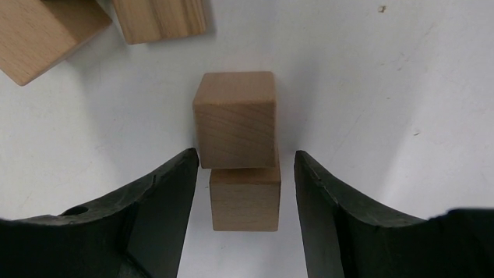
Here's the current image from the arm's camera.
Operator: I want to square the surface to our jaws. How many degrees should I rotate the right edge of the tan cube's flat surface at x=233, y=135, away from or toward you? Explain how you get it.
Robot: Normal (right, down, forward): x=-0.06, y=0.53, z=-0.84
Line between the fingertips: x=1.00, y=0.00, z=-0.04
Result: turn it 1° away from me
